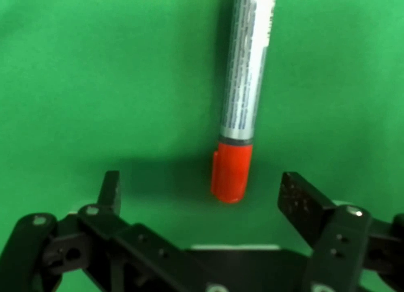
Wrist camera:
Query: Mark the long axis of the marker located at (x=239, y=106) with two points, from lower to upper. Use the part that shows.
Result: (x=226, y=202) and (x=254, y=0)
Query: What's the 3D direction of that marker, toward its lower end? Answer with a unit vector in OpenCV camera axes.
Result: (-0.09, 0.94, 0.34)
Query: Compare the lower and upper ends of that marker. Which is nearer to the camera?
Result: the upper end
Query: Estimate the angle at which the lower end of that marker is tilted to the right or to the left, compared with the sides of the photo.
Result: 8 deg to the left
